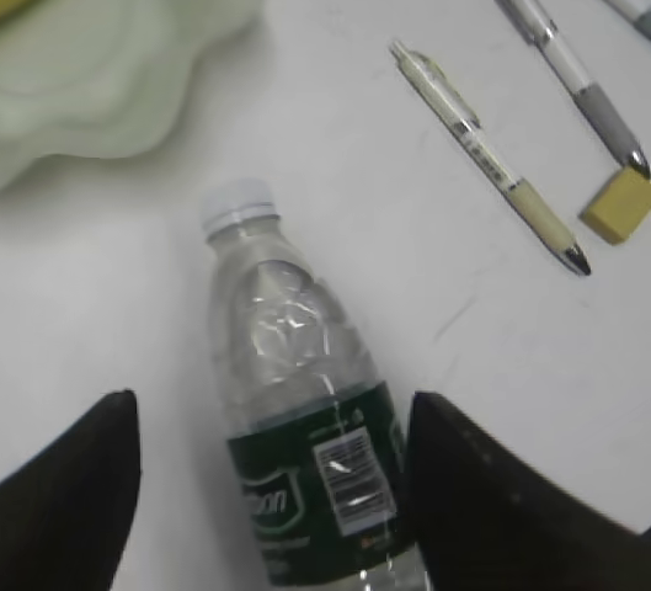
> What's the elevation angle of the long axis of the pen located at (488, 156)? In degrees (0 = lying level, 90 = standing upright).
0 deg
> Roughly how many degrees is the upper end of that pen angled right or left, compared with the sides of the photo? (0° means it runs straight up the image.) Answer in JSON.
{"direction": "left", "degrees": 39}
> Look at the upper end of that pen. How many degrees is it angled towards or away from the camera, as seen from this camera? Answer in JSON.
{"direction": "away", "degrees": 4}
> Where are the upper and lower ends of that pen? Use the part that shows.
(395, 40) and (586, 276)
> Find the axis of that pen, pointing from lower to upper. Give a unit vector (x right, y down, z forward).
x=-0.59, y=-0.81, z=0.04
